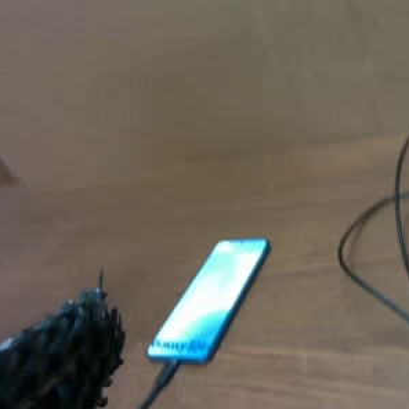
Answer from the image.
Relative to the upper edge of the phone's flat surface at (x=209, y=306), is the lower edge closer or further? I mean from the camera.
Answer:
closer
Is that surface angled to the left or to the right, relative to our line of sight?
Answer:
to the left
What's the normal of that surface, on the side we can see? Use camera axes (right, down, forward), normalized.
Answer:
(-0.44, -0.77, -0.46)
